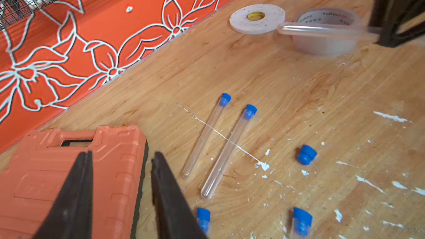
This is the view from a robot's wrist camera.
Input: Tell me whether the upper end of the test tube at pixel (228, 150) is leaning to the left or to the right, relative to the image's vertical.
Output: To the right.
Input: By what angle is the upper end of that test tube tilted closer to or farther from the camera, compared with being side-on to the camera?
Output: 27° farther from the camera.
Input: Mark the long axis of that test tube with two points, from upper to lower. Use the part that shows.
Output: (251, 104) and (203, 199)
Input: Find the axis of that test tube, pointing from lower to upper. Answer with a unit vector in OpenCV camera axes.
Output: x=0.48, y=-0.73, z=0.49
